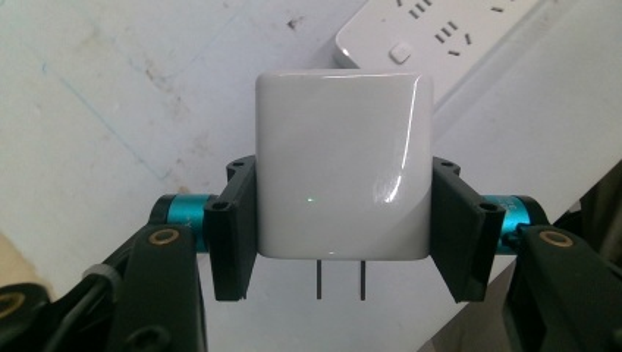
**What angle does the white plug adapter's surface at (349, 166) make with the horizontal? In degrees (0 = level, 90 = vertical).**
3°

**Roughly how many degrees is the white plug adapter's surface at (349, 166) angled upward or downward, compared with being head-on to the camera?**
downward by 1°

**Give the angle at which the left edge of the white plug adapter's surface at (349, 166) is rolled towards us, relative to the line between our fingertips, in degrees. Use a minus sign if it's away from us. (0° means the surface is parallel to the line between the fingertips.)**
-3

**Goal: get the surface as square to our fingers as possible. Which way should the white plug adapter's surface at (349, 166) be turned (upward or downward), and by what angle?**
turn it downward by 14°

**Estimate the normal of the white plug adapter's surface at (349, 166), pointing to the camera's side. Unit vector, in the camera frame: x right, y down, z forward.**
(-0.05, 0.05, -1.00)

